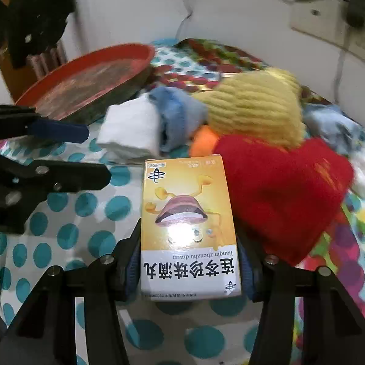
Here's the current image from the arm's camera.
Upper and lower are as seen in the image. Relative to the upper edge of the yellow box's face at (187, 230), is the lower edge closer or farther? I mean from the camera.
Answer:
Closer.
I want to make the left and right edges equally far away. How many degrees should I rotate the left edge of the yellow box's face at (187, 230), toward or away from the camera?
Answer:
Turn it toward the camera by 4 degrees.
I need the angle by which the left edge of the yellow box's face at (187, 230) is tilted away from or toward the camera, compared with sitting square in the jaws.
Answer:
Away by 4 degrees.
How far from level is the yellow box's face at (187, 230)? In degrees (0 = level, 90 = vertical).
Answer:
4 degrees.
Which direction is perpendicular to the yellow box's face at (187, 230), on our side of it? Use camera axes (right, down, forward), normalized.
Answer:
[-0.10, -0.50, -0.86]
